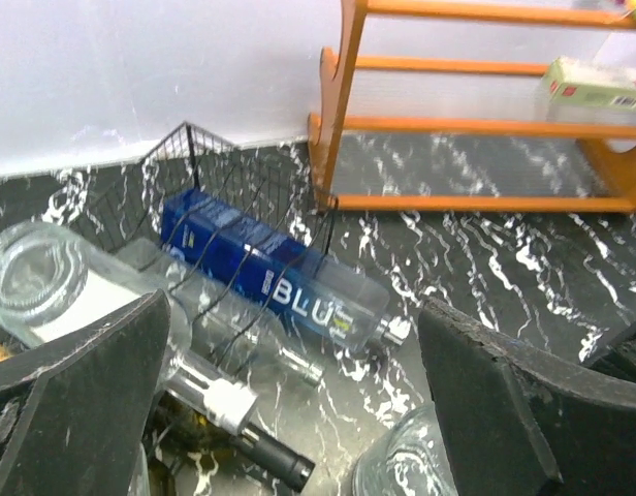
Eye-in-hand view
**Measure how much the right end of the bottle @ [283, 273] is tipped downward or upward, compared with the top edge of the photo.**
down by 30 degrees

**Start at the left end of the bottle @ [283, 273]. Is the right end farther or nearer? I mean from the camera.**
nearer

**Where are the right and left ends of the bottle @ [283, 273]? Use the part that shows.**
[403, 341] and [164, 204]

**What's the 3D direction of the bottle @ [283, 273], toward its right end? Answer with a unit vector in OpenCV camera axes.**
[0.86, 0.47, -0.21]

